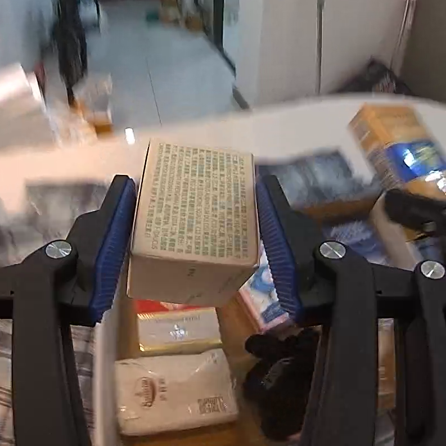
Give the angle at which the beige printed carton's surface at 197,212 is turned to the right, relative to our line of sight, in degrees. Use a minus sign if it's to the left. 10
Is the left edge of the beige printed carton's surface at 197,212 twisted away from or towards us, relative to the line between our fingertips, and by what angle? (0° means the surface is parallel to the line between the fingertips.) Towards us by 8°.
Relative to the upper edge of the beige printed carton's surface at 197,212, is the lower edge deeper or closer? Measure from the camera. Closer.
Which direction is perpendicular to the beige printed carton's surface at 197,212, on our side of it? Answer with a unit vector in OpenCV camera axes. [0.21, -0.47, -0.85]
